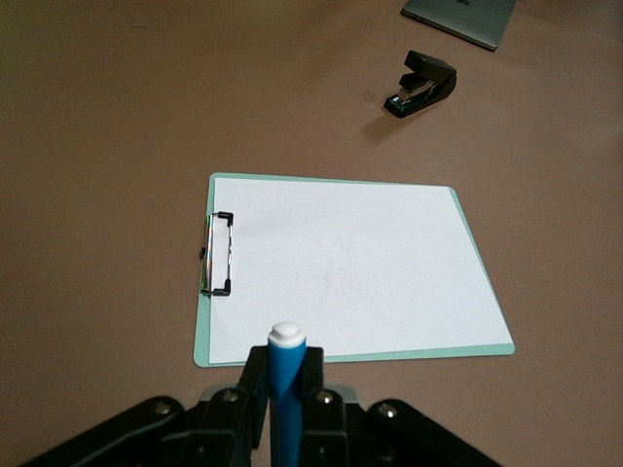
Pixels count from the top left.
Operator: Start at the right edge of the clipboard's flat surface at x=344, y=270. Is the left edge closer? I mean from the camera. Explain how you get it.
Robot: Normal (right, down, forward): x=0.18, y=-0.57, z=-0.80
Result: Yes.
